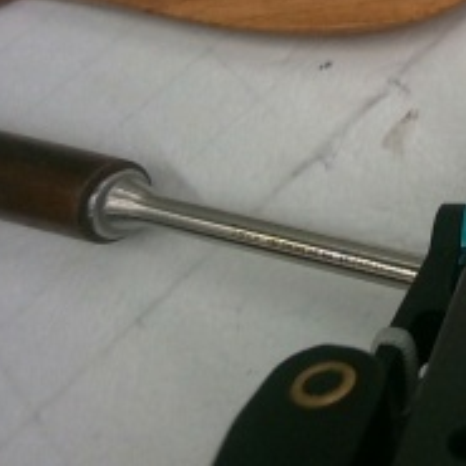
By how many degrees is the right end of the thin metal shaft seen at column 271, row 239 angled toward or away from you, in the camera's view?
Toward me by 29 degrees
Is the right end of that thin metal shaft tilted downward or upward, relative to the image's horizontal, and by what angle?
Downward by 13 degrees
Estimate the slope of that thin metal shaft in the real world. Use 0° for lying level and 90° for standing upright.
2 degrees
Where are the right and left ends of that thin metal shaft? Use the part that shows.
column 417, row 274 and column 94, row 197
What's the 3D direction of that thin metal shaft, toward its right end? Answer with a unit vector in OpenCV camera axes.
[0.82, 0.24, -0.51]
